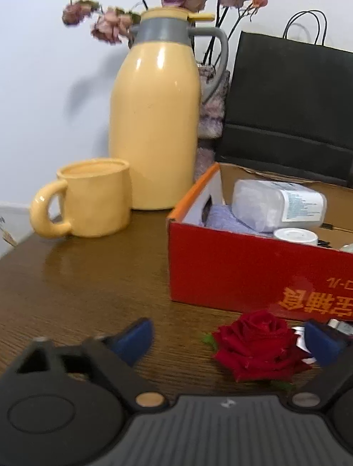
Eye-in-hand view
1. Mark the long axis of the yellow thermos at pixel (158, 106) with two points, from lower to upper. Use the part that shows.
(160, 210) and (164, 5)
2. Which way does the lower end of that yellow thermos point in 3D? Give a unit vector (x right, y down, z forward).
x=0.05, y=0.95, z=0.32
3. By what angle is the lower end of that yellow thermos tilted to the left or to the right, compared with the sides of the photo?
1° to the left.
